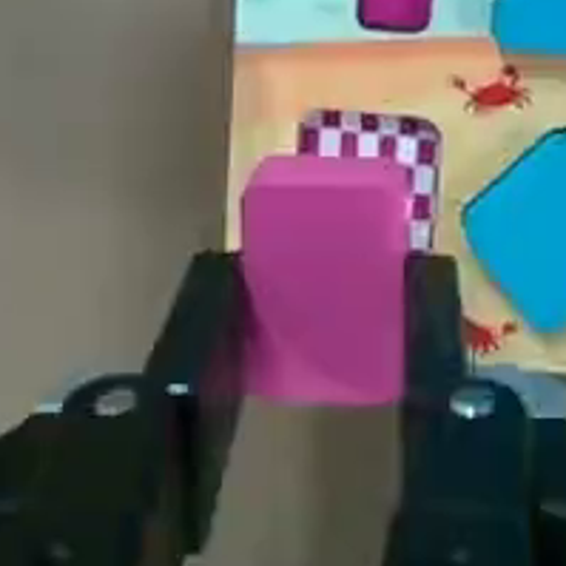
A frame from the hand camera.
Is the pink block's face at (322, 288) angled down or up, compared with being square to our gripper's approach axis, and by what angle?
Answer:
Up by 2 degrees
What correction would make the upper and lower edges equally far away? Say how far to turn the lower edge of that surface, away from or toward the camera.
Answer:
Turn it toward the camera by 22 degrees
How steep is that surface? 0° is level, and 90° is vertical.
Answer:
6 degrees
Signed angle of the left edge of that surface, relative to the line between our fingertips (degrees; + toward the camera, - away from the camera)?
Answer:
3
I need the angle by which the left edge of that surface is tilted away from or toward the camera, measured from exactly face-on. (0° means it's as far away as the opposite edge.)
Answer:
Away from the camera by 2 degrees
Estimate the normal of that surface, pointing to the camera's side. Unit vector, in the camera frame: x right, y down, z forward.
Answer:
(-0.06, 0.37, -0.93)
